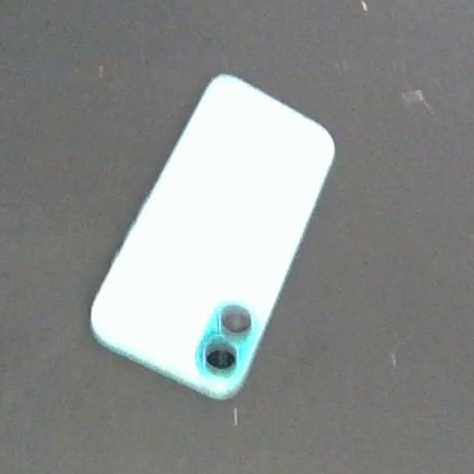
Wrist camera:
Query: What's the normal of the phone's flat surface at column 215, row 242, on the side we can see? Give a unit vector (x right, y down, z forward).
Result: x=0.29, y=-0.38, z=-0.88
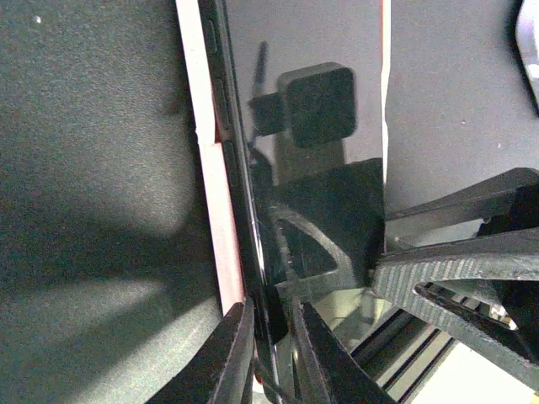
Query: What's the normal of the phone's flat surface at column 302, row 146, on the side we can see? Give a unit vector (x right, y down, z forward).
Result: x=0.65, y=0.13, z=-0.74
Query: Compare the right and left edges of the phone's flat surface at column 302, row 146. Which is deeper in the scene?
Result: the right edge
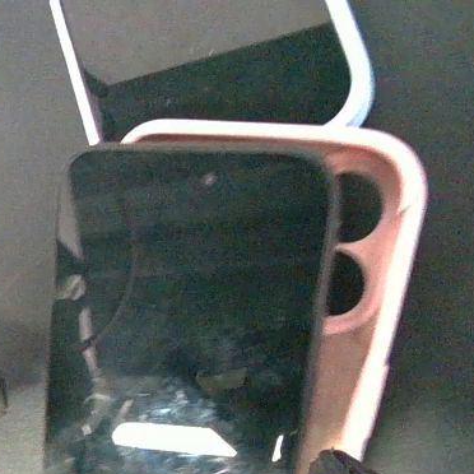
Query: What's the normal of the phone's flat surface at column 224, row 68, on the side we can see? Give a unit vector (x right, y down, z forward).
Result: x=-0.34, y=-0.12, z=-0.93
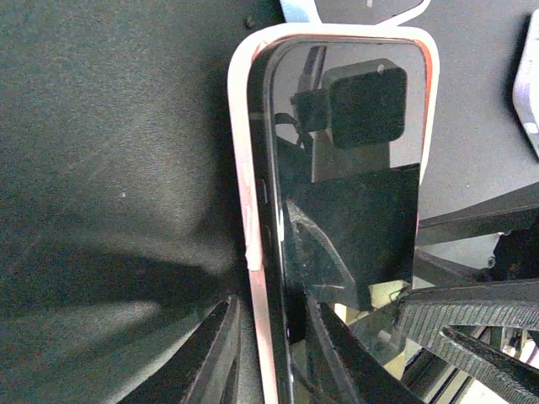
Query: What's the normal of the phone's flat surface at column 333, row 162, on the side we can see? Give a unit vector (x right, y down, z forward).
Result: x=0.57, y=0.20, z=-0.80
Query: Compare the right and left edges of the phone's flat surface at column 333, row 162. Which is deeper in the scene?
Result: the right edge
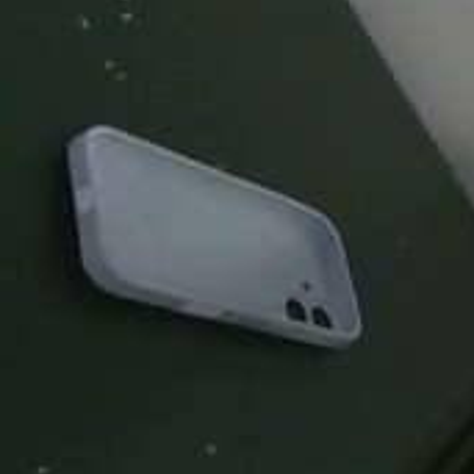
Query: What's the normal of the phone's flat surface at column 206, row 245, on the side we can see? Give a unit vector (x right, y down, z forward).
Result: x=0.74, y=-0.40, z=-0.54
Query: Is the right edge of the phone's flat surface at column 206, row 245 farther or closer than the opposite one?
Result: farther
